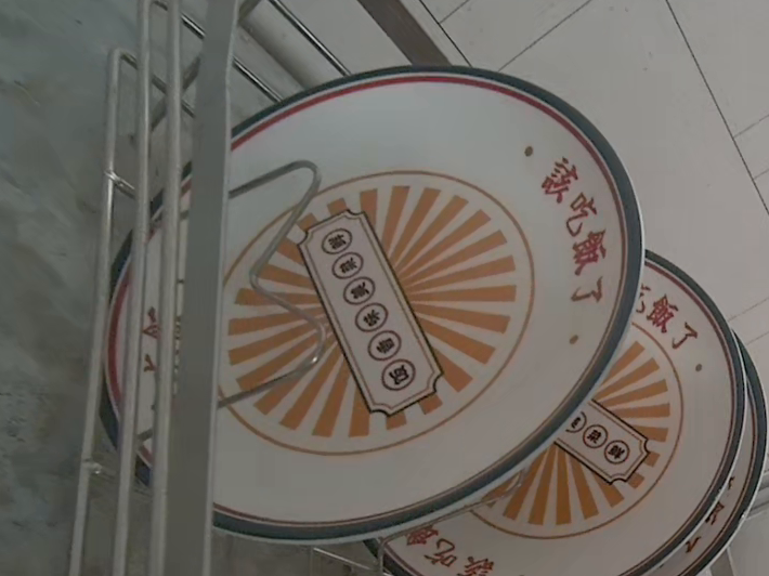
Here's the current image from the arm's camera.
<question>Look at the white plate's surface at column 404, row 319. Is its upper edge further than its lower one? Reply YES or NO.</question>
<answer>YES</answer>
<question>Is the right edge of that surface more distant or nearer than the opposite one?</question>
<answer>Nearer.</answer>
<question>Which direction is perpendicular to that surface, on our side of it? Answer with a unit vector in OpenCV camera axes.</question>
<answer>x=-0.41, y=-0.63, z=-0.66</answer>
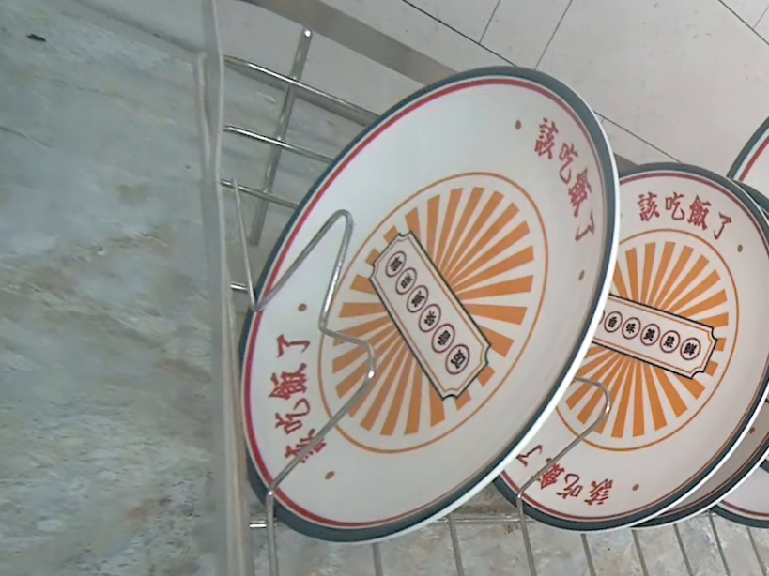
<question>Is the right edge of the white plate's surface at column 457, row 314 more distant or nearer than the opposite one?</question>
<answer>Nearer.</answer>
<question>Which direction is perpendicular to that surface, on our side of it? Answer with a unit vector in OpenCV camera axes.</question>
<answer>x=-0.76, y=-0.42, z=-0.50</answer>
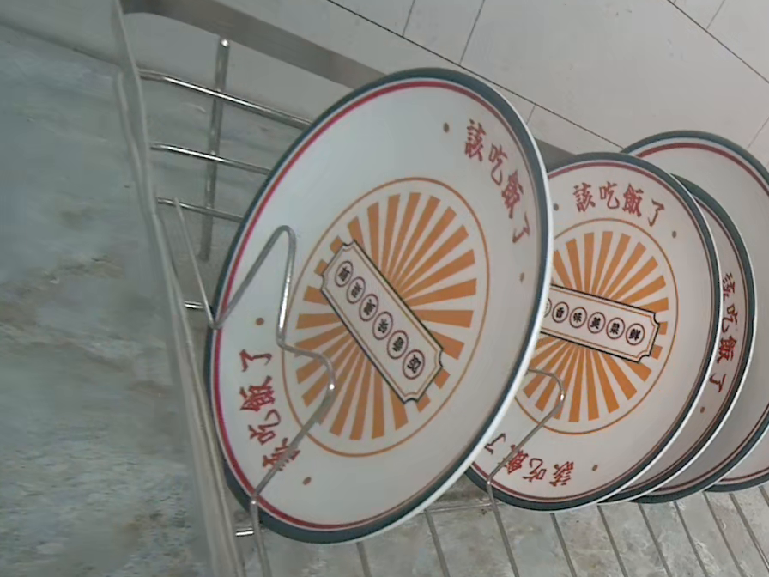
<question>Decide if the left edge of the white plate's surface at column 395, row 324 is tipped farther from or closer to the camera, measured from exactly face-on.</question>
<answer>Farther.</answer>
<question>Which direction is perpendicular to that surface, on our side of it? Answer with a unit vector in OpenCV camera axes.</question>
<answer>x=-0.77, y=-0.35, z=-0.54</answer>
